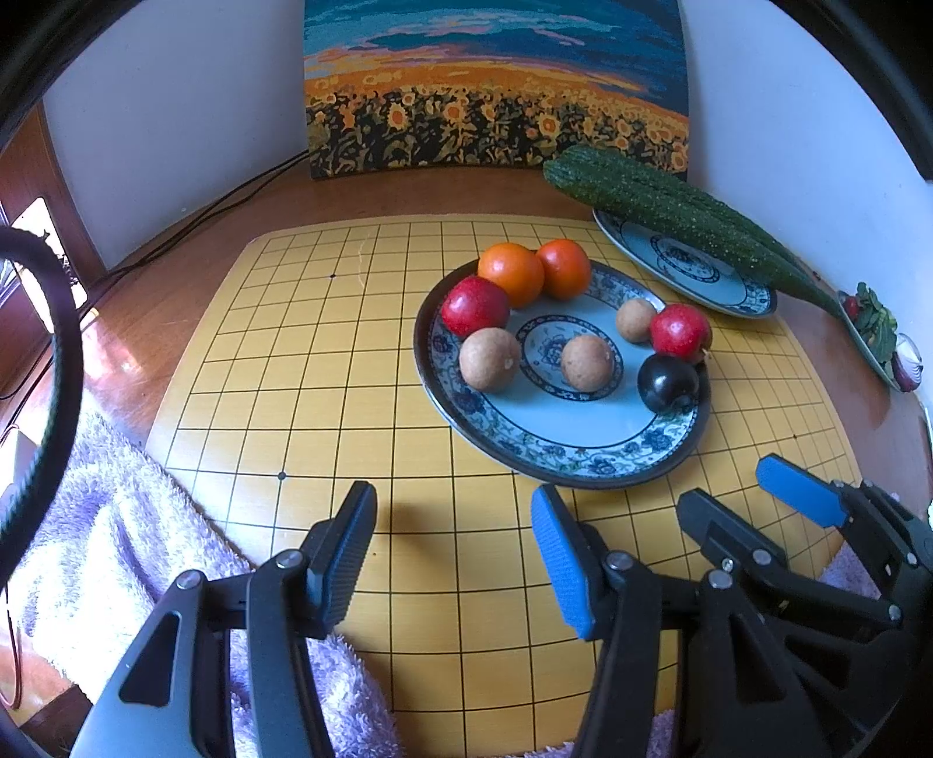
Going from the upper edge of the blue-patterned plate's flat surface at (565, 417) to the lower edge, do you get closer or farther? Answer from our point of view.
closer

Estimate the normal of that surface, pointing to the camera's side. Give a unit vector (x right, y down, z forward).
(0.04, -0.62, -0.78)

